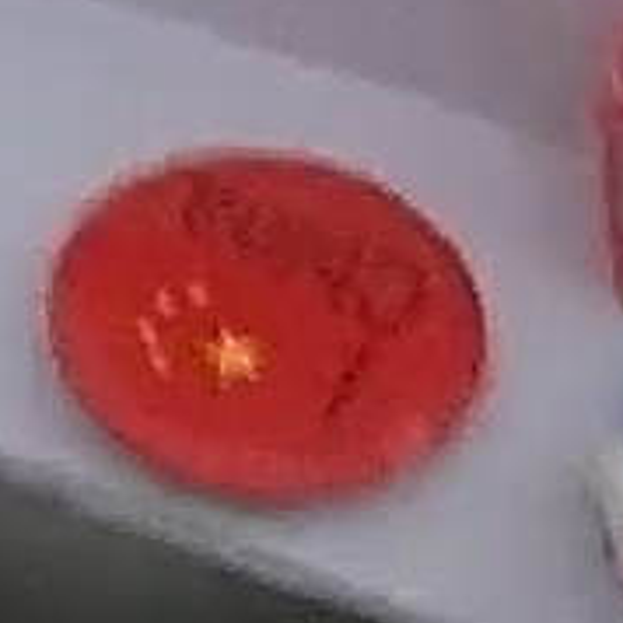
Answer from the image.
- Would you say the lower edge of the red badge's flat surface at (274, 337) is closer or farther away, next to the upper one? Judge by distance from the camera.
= Closer
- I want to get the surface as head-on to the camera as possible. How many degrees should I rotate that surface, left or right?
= Turn it left by 8 degrees
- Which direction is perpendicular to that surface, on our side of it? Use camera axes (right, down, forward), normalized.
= [0.13, -0.62, -0.78]
